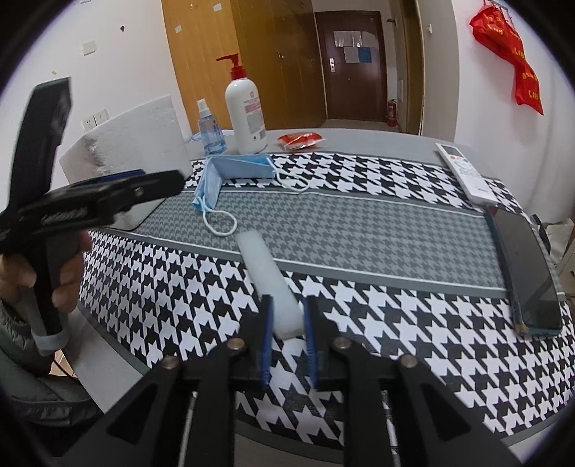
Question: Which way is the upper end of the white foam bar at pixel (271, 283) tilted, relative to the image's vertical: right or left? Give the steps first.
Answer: Ends: upper (244, 231); lower (300, 335)
Result: left

